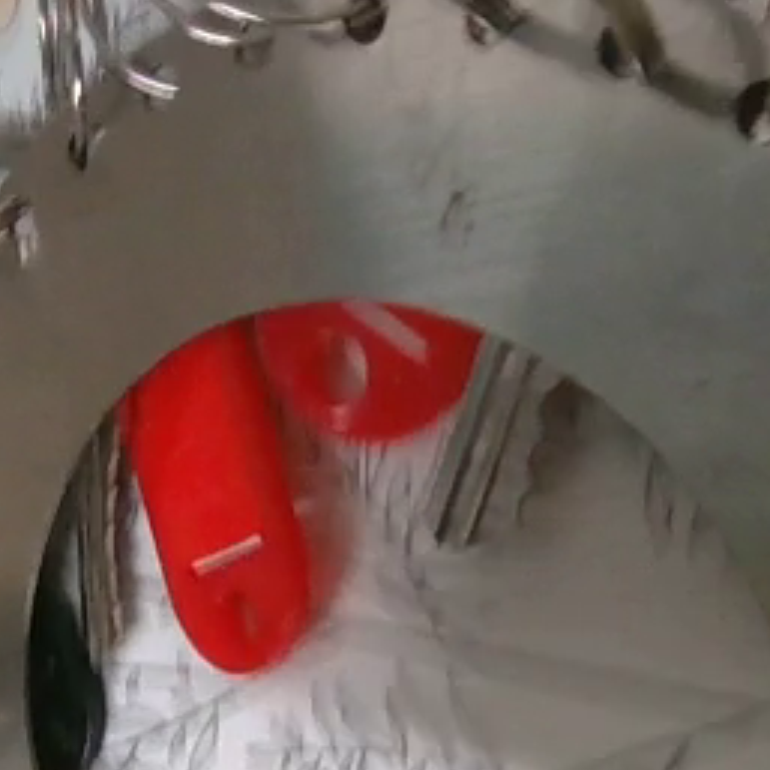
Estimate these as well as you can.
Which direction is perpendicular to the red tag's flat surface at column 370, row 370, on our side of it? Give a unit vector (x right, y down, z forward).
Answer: [-0.52, 0.32, -0.79]
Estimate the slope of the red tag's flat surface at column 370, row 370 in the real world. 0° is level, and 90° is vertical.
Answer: 19°
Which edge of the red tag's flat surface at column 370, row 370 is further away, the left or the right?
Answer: Left
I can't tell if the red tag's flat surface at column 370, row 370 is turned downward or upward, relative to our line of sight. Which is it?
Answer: Down
